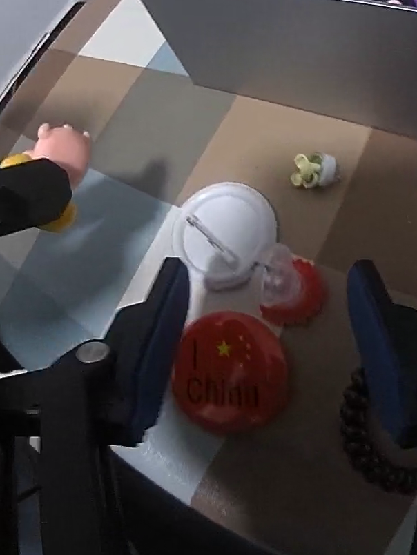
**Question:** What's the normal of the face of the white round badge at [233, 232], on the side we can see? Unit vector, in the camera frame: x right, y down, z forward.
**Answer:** x=-0.42, y=-0.23, z=-0.88

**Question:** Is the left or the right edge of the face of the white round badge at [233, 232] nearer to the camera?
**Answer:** The right edge.

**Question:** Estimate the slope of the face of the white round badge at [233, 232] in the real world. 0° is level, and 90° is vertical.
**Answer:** 2°.

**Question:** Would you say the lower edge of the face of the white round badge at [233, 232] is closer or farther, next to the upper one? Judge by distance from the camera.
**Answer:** Closer.

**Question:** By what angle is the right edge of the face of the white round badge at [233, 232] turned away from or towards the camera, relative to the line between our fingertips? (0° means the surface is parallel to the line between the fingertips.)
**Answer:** Towards the camera by 17°.

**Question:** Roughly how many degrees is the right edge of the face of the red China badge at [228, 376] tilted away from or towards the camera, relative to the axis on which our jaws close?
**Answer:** Towards the camera by 19°.

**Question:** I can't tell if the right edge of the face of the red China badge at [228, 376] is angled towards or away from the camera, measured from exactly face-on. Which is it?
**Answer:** Towards the camera.

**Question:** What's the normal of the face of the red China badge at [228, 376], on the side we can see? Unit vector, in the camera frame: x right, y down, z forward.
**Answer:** x=-0.44, y=-0.22, z=-0.87

